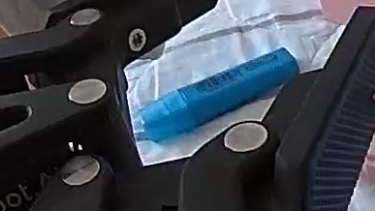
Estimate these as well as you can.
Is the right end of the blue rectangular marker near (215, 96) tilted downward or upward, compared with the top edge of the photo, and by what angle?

24 degrees upward

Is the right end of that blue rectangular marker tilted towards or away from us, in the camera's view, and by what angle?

7 degrees away from us

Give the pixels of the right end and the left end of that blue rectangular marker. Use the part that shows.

(297, 60) and (134, 131)

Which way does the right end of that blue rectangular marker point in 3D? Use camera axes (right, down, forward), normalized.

(0.91, -0.41, 0.07)

